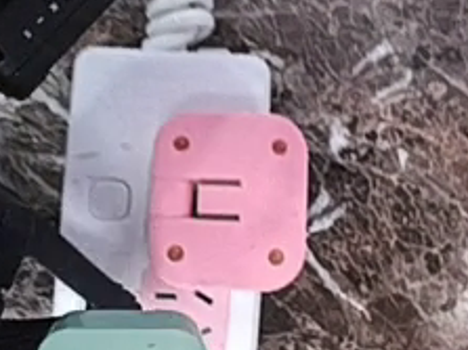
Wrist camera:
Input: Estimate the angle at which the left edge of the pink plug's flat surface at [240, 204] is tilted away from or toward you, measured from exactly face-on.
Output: 4° toward
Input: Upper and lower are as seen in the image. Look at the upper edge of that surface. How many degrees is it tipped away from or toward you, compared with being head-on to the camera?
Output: 6° away
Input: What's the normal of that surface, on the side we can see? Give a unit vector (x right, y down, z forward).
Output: x=0.06, y=-0.14, z=-0.99
